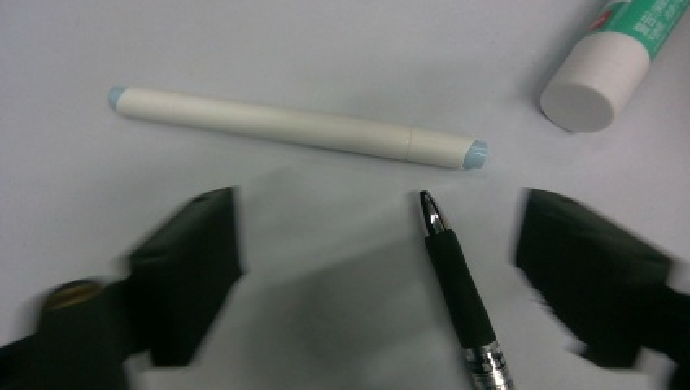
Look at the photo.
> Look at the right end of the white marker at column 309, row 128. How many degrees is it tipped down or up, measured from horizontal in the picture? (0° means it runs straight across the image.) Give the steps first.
Ends: right column 485, row 157; left column 109, row 97
Result: Down by 9°.
